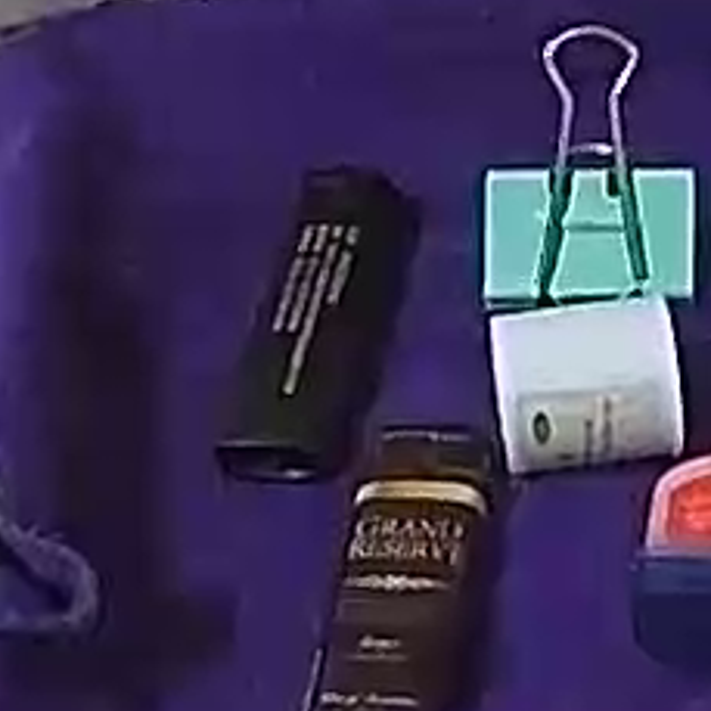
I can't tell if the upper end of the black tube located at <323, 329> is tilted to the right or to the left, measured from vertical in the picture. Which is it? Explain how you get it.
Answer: Ends: upper <378, 172>; lower <270, 488>
Result: To the right
